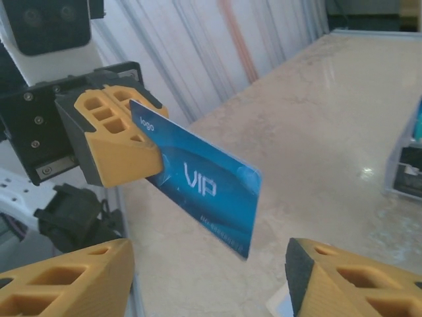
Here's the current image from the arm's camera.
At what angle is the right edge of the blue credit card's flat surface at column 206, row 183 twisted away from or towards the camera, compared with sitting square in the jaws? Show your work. Normal (right, down, forward): x=-0.71, y=0.38, z=-0.60
Line between the fingertips: x=1.00, y=0.00, z=-0.01
Result: Towards by 44°.
